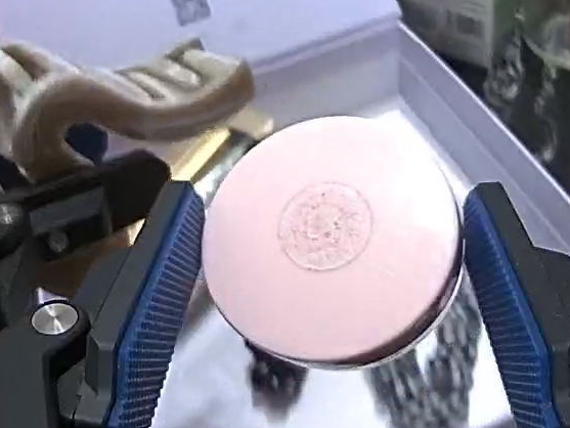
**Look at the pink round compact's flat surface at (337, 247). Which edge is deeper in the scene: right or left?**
the left edge

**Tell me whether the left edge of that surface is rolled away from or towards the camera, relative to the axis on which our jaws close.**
away from the camera

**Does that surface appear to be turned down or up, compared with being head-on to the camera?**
up

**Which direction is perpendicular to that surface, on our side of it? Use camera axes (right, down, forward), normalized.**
(-0.29, -0.33, -0.90)

